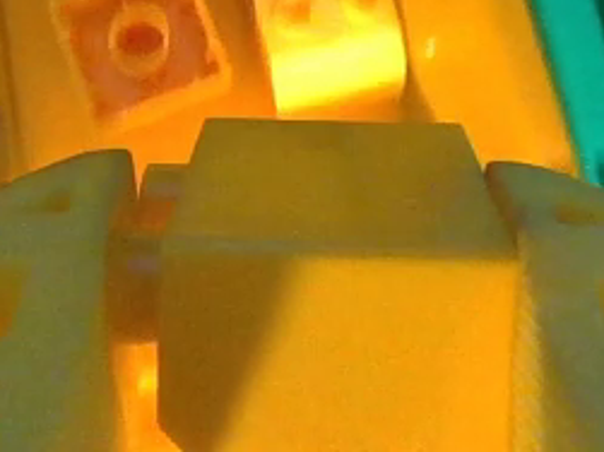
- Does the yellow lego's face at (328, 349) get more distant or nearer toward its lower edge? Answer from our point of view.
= more distant
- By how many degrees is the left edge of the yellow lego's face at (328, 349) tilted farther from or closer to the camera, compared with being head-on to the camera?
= closer by 1 degree
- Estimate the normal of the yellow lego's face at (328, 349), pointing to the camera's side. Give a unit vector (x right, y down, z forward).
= [0.00, 0.51, -0.86]
